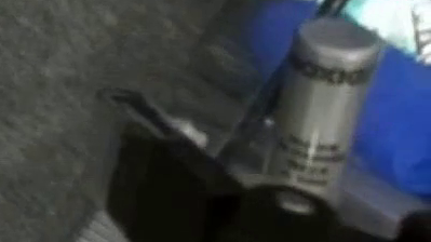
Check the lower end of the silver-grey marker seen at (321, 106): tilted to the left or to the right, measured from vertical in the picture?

Left

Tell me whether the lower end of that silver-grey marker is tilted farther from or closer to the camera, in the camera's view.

Farther

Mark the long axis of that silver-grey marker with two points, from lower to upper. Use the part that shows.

(299, 193) and (342, 19)

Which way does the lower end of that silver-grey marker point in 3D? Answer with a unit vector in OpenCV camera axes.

[-0.16, 0.86, 0.49]

